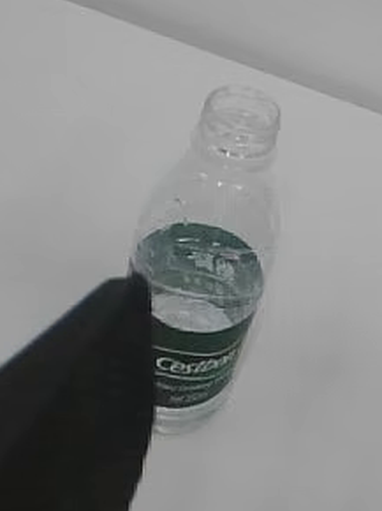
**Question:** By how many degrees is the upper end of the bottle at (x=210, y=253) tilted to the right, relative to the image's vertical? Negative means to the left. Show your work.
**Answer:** Ends: upper (x=237, y=86); lower (x=181, y=434)
Result: 9

